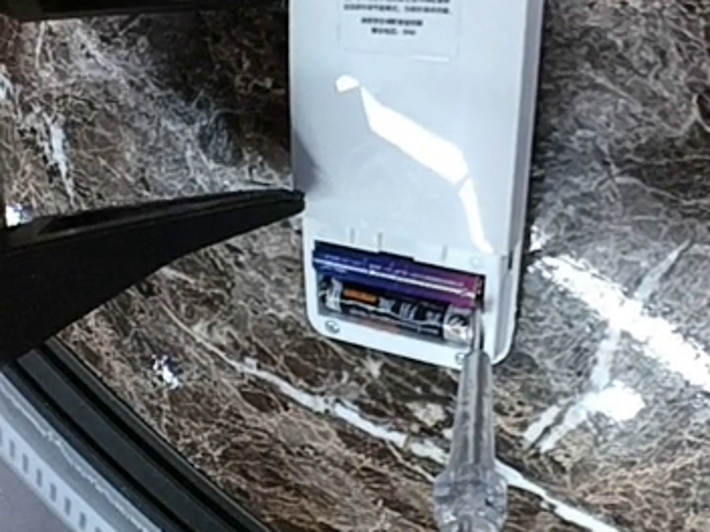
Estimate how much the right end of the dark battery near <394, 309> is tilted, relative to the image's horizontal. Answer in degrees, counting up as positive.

-13

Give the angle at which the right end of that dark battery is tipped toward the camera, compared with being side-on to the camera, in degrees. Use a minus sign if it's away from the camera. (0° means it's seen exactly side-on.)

21

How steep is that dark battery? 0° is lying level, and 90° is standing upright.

1 degree

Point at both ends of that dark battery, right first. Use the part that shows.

<474, 328> and <314, 290>

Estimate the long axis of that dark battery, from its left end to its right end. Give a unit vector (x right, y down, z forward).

(0.89, 0.19, -0.41)

